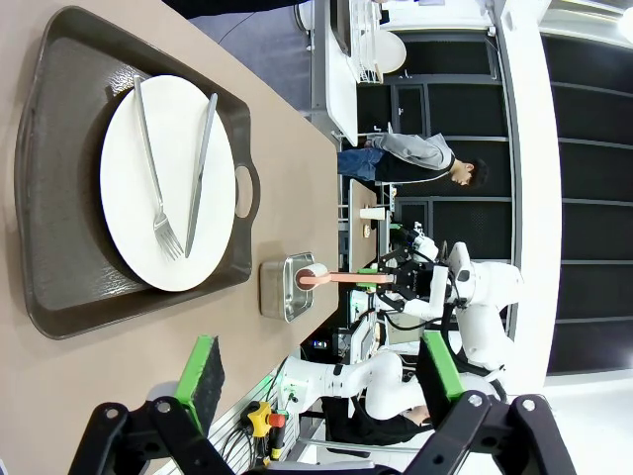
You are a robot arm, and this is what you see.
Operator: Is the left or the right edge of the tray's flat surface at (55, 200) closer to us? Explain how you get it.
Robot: Normal (right, down, forward): (0.93, -0.01, -0.37)
Result: left
